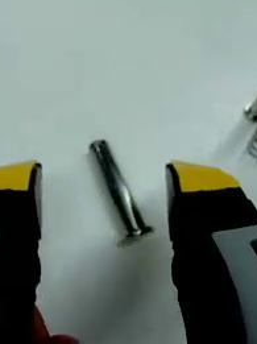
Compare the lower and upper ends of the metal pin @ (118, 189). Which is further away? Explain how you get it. Ends: lower (140, 237); upper (97, 141)
Axis, upper to lower (right, down, forward): [0.40, 0.85, -0.34]
Result: upper
